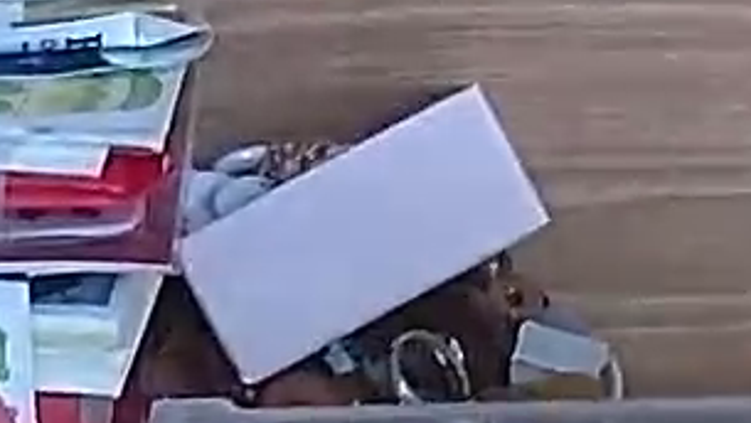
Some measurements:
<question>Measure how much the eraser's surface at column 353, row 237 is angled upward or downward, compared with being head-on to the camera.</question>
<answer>Down by 8 deg.</answer>
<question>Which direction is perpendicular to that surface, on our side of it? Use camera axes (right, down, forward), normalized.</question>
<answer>(0.00, 0.13, -0.99)</answer>
